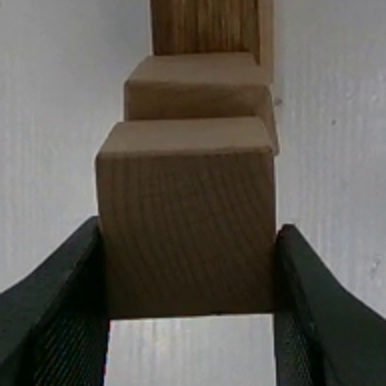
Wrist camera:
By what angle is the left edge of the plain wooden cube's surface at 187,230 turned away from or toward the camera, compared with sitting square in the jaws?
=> Toward the camera by 1 degree.
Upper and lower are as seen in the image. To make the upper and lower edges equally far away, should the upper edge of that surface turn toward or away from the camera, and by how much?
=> Turn it away from the camera by 14 degrees.
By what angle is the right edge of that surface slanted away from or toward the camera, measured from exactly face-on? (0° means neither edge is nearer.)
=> Toward the camera by 2 degrees.
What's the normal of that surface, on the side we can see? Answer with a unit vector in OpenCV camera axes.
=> (-0.03, 0.20, -0.98)
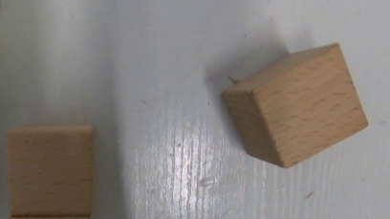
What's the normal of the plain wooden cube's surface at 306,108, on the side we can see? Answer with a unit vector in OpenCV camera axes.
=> (0.26, 0.03, -0.97)
